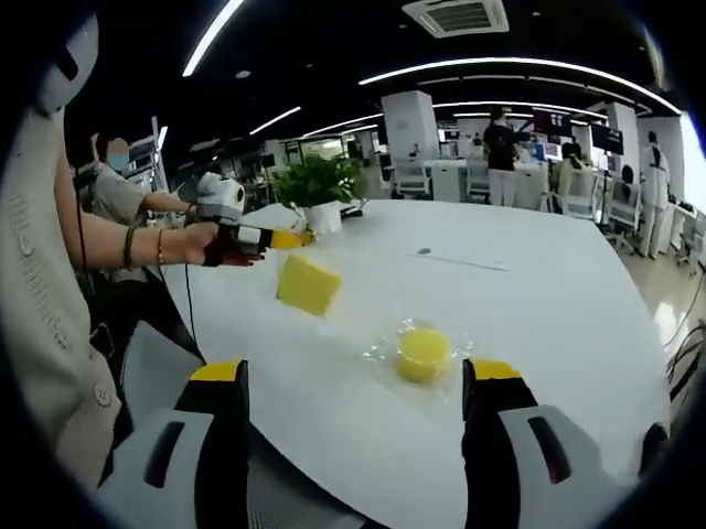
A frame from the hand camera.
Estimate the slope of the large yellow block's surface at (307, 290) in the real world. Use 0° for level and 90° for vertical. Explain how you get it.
Normal (right, down, forward): (0.03, 0.13, -0.99)
Up: (-0.18, -0.88, -0.45)
Result: 71 degrees
